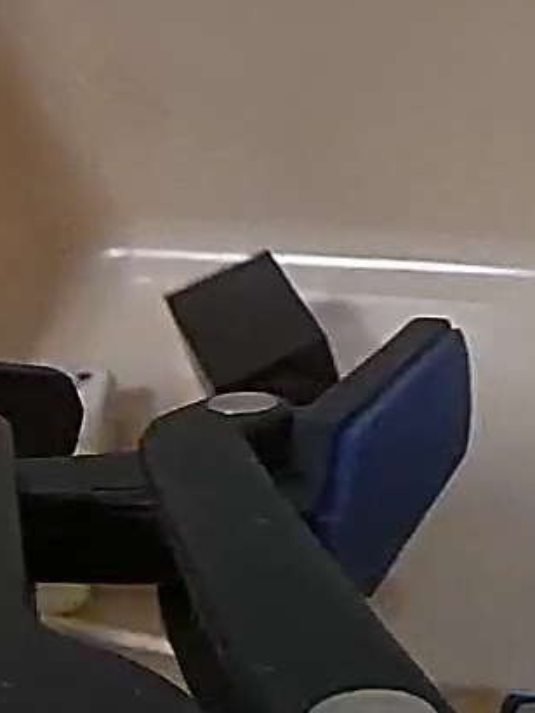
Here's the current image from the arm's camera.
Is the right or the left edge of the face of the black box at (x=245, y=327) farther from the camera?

Left

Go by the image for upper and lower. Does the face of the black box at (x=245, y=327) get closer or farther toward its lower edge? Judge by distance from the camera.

Closer

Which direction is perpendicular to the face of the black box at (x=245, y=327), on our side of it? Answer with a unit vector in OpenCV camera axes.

x=-0.32, y=-0.60, z=-0.73

